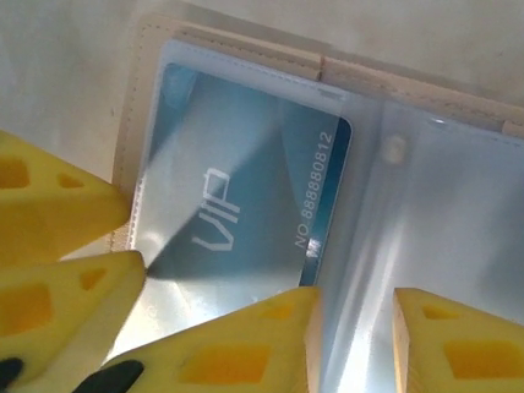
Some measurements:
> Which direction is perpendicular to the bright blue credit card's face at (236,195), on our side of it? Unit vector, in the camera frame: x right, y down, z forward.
x=-0.57, y=0.18, z=-0.80
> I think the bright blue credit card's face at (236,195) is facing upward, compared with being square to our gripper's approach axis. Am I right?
Yep.
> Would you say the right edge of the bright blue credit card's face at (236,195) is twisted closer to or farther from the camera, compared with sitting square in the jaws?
Closer to the camera.
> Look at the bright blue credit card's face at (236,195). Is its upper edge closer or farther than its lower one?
Closer.
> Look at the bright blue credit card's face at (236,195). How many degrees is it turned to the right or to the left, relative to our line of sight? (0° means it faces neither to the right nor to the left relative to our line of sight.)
To the left by 38°.
